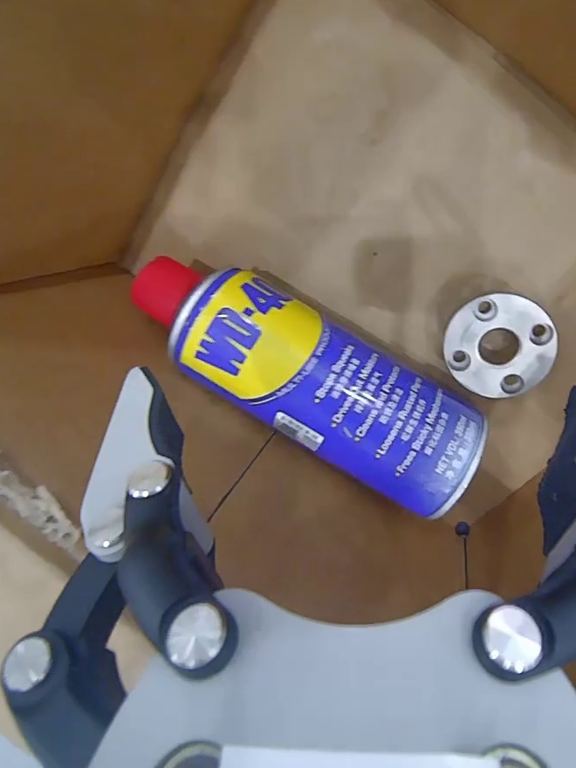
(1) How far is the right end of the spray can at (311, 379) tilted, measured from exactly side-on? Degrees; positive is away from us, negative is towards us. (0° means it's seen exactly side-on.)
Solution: -7
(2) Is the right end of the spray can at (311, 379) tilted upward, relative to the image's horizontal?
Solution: No.
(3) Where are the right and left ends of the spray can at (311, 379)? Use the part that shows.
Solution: (472, 478) and (139, 272)
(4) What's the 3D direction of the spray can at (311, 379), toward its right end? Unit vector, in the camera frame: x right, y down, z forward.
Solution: [0.84, 0.53, -0.13]
